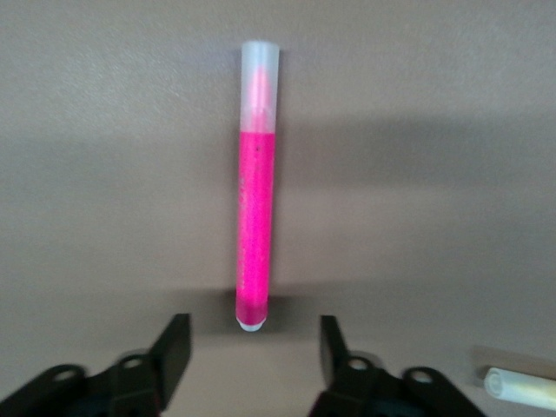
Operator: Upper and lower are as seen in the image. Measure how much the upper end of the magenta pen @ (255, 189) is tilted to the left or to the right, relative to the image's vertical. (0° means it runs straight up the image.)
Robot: 2 degrees to the right
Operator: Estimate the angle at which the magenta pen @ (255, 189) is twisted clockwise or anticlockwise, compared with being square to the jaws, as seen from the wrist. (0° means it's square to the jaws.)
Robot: 3 degrees clockwise
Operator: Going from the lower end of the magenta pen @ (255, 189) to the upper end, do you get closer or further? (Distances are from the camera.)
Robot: Closer
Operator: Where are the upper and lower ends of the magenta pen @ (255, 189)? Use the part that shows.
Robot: (260, 40) and (251, 331)
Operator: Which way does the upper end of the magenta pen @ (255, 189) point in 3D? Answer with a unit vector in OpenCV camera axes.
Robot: [0.04, -0.98, -0.21]
